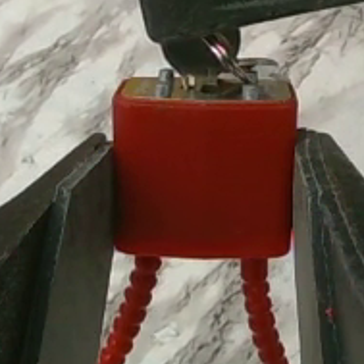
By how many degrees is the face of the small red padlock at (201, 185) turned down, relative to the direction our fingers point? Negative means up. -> -43
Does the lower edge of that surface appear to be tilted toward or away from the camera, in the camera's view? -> away from the camera
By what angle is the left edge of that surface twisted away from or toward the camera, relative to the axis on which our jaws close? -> 1 deg toward the camera
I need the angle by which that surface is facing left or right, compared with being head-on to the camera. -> 1 deg left
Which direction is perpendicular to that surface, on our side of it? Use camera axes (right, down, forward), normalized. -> (-0.05, 0.28, -0.96)
